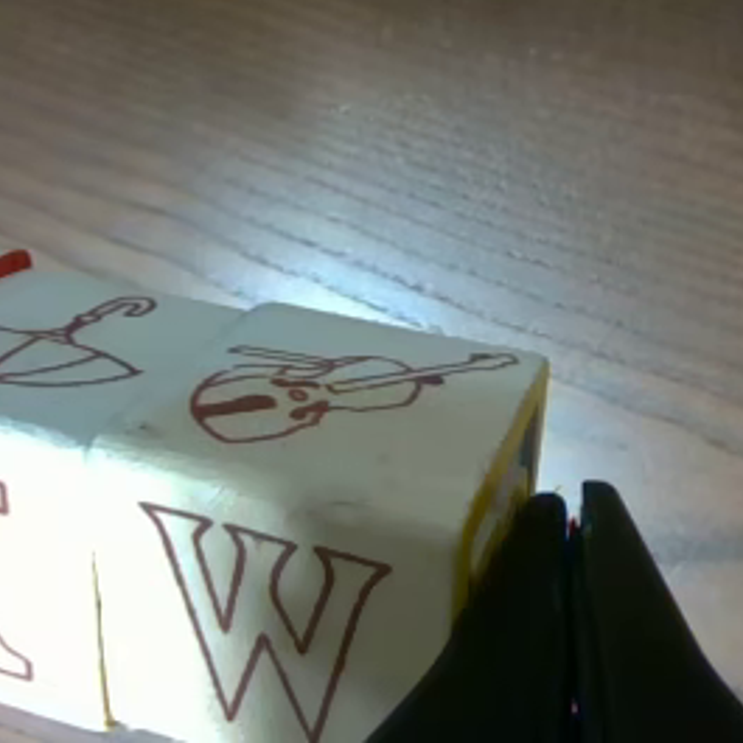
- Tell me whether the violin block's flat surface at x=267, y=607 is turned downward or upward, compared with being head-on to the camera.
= down
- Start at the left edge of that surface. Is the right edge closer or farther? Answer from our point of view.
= closer
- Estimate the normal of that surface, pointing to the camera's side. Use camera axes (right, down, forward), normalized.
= (-0.36, 0.42, -0.84)
